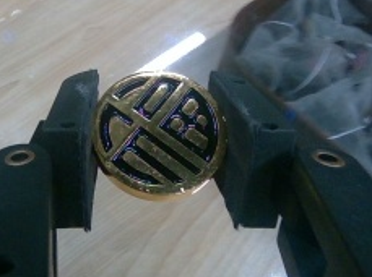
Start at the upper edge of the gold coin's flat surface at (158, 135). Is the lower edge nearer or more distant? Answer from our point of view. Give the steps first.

Normal (right, down, forward): [0.09, -0.31, -0.95]
Result: Nearer

